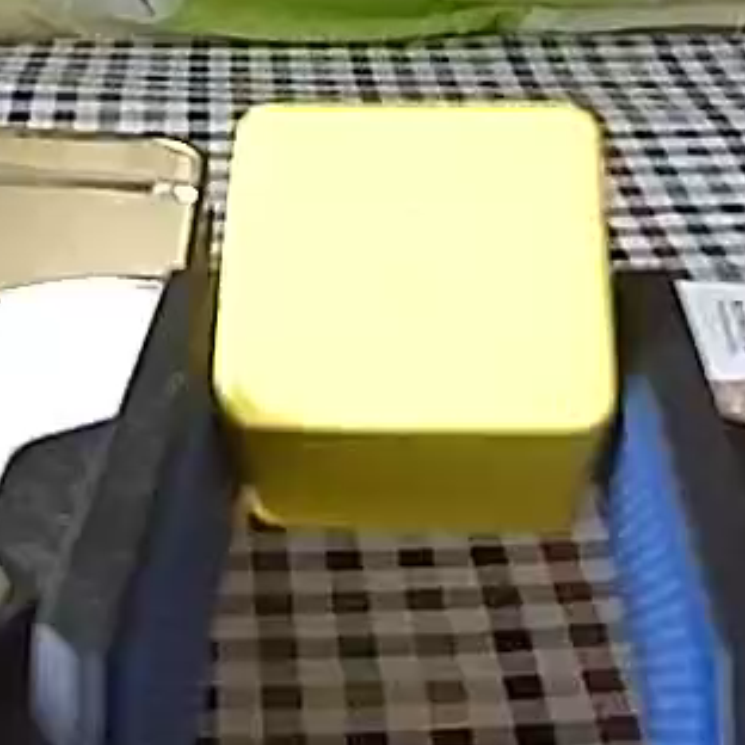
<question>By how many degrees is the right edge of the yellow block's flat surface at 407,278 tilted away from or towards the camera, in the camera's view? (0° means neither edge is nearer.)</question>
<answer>1 degree towards the camera</answer>
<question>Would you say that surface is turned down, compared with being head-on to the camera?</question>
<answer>nope</answer>
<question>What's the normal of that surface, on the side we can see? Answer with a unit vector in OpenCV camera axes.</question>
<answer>(-0.04, -0.34, -0.94)</answer>
